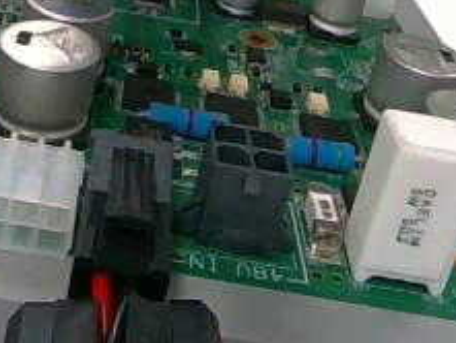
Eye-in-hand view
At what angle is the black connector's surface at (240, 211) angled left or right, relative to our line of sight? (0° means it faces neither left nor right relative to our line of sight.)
right by 8°
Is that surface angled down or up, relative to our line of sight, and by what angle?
down by 38°
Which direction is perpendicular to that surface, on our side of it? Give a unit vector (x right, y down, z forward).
(0.10, 0.57, -0.81)
